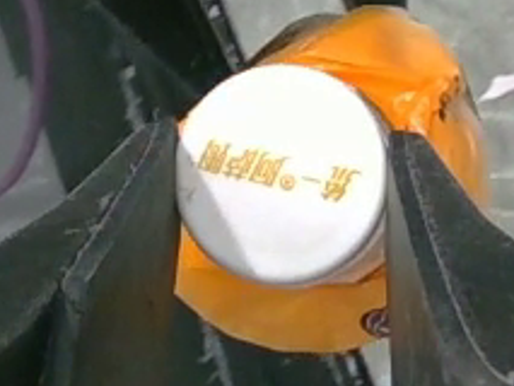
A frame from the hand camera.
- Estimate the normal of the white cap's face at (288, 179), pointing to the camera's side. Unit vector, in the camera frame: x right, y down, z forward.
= [-0.22, -0.11, -0.97]
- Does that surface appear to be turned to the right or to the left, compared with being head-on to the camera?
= to the left
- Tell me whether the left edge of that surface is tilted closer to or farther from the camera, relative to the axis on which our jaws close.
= farther from the camera
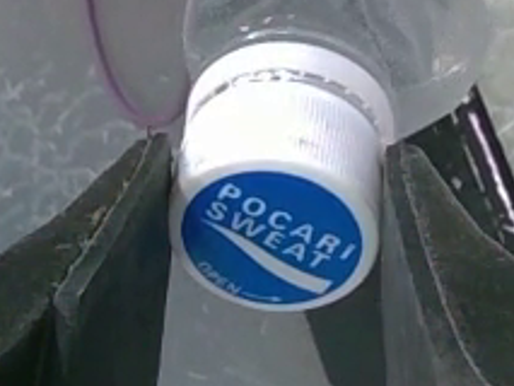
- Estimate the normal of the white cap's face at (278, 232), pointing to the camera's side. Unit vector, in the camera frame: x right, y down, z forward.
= [-0.14, 0.52, -0.84]
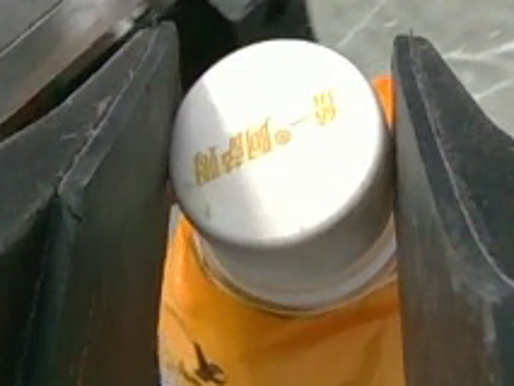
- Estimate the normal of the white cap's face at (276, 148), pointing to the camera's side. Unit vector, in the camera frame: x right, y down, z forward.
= [-0.16, -0.28, -0.95]
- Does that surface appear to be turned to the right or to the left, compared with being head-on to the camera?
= to the left
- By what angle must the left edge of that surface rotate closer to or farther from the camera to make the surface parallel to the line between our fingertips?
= turn it closer to the camera by 6 deg
